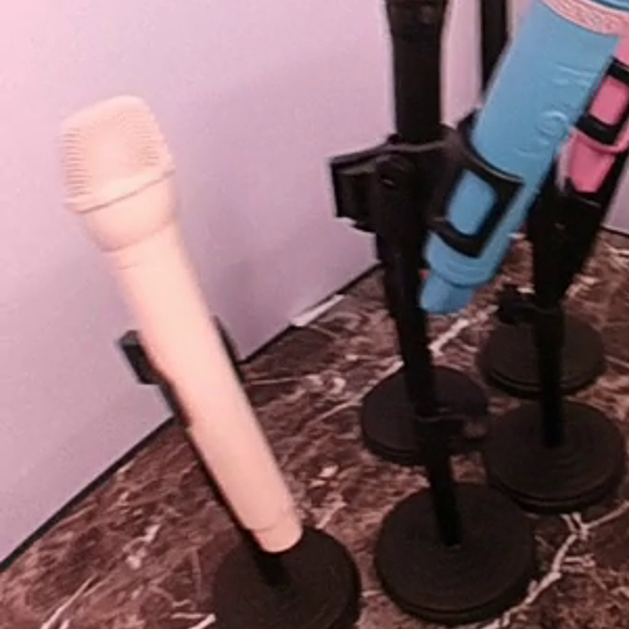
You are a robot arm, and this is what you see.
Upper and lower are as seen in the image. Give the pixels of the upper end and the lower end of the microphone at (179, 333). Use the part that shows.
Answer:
(96, 104) and (289, 548)
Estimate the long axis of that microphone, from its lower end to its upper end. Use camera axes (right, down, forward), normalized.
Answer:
[-0.30, -0.84, -0.46]
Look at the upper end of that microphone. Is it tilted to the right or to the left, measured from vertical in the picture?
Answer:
Left
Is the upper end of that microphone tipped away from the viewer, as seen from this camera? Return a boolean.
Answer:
False
